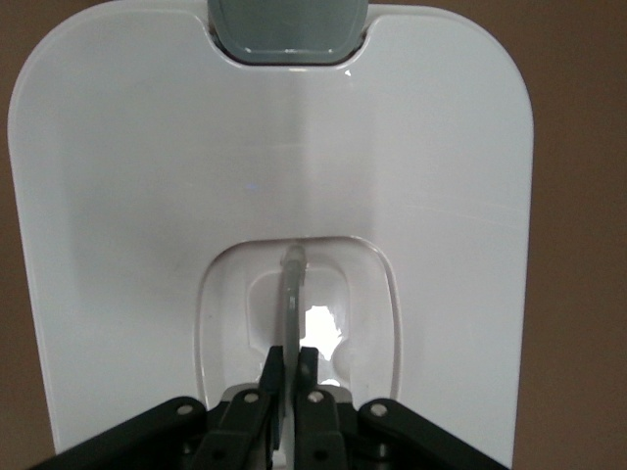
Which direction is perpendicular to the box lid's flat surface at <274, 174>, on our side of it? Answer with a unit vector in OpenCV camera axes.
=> [0.08, 0.16, -0.98]
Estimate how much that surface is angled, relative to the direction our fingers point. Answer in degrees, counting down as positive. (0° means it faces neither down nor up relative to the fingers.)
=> 5
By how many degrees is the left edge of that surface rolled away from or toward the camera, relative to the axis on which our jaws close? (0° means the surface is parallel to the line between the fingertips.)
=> Toward the camera by 5°
